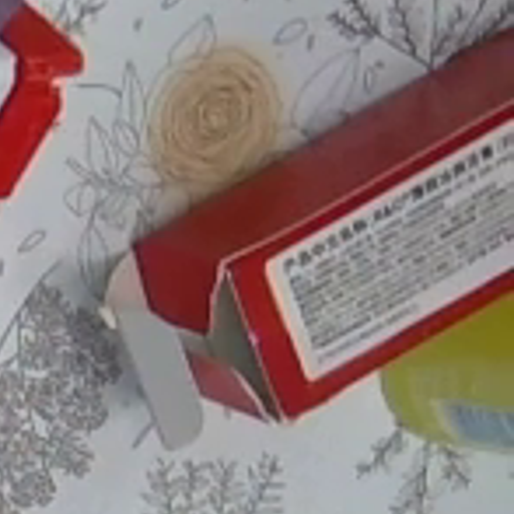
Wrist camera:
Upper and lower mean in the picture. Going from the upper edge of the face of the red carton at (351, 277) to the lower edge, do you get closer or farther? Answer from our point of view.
farther
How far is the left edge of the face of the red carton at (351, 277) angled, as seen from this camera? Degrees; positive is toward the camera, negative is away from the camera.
39
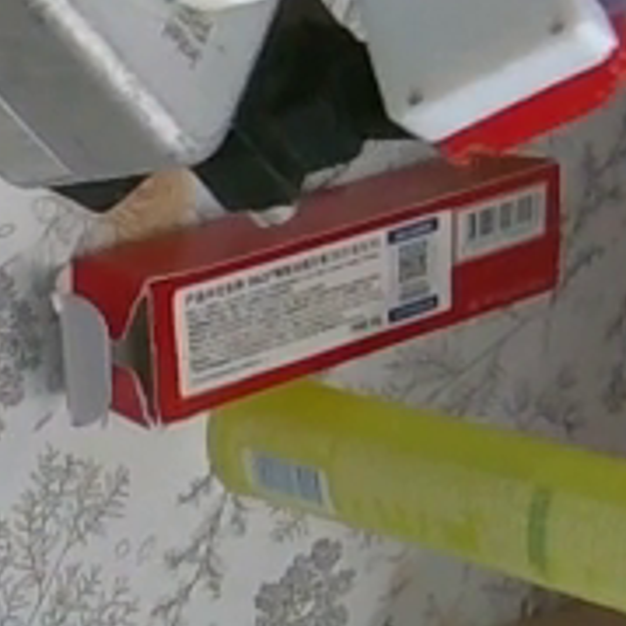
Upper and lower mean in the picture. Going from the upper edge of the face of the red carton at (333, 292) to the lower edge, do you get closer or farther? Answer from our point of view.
farther
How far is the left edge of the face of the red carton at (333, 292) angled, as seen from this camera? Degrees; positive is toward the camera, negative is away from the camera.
48
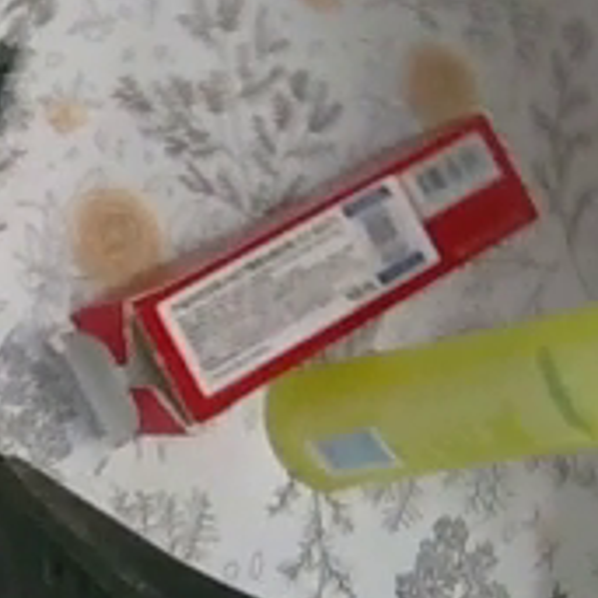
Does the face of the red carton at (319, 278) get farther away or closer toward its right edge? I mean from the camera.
farther away
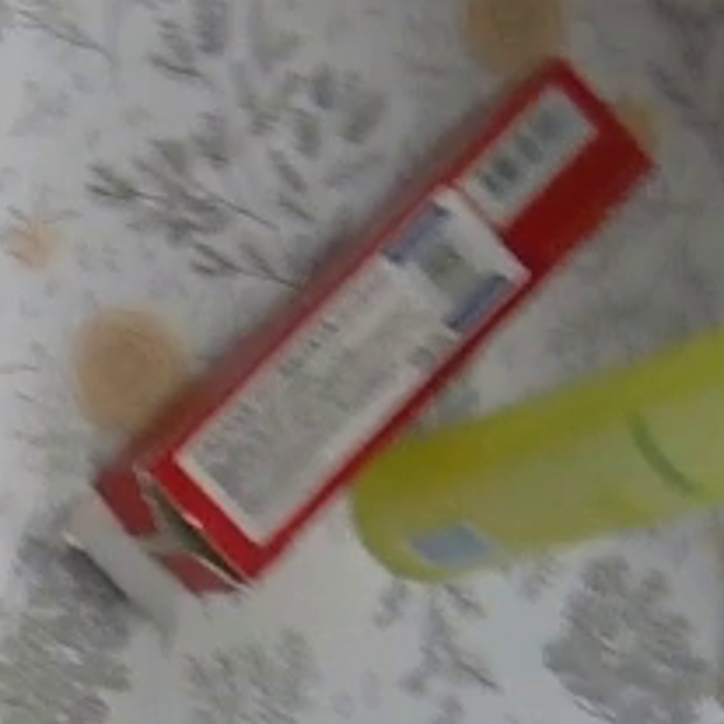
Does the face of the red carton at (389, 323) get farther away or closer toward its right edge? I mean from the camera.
farther away
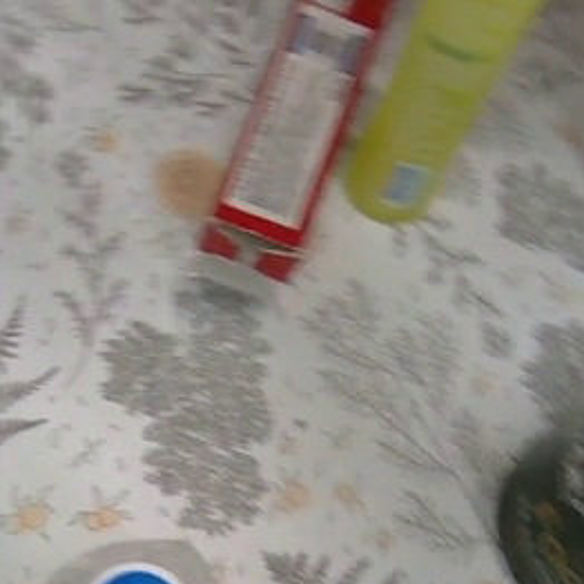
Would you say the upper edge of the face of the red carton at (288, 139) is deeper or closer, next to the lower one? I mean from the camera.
deeper
